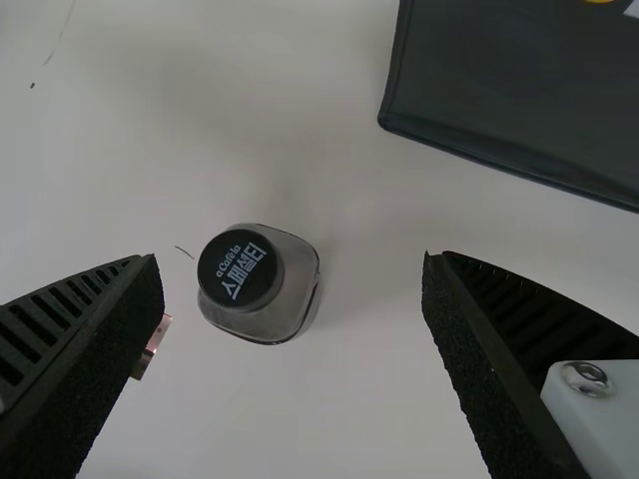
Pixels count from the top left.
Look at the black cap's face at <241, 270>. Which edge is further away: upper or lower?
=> the upper edge
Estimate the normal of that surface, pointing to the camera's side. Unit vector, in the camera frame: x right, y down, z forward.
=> [-0.04, -0.24, -0.97]
